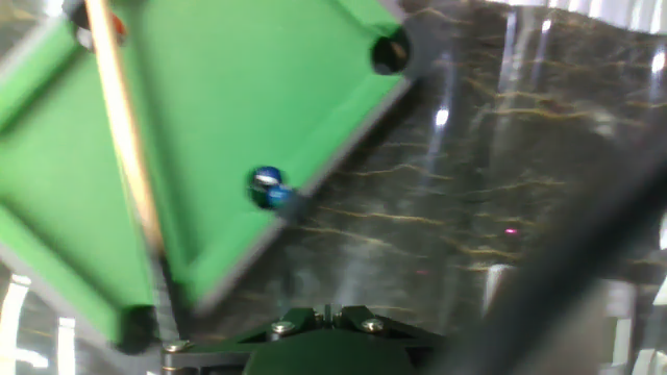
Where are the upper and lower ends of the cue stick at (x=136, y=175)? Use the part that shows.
(x=93, y=0) and (x=176, y=339)

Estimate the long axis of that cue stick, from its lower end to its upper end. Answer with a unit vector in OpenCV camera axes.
[-0.22, -0.97, -0.04]

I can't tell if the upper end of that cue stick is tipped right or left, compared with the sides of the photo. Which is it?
Left.

